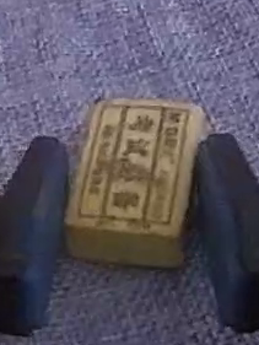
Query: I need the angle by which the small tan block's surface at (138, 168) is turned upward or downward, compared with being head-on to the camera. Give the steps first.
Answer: Normal (right, down, forward): x=-0.07, y=-0.59, z=-0.80
Result: 36° upward
